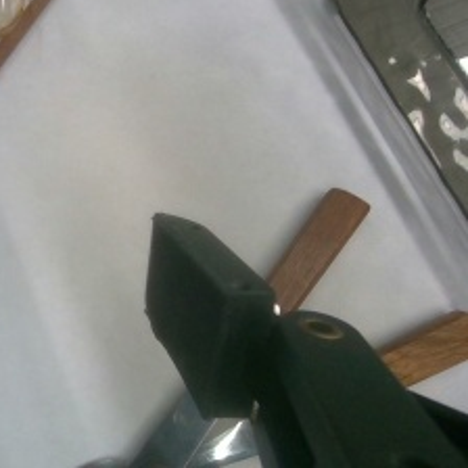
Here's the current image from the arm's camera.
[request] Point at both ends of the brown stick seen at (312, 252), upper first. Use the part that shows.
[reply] (353, 194) and (274, 307)
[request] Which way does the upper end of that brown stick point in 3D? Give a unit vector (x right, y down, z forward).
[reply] (0.52, -0.74, 0.42)
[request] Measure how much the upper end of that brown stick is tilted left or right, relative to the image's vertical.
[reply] 35° right.
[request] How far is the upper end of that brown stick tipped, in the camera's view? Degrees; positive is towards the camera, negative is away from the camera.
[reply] -28
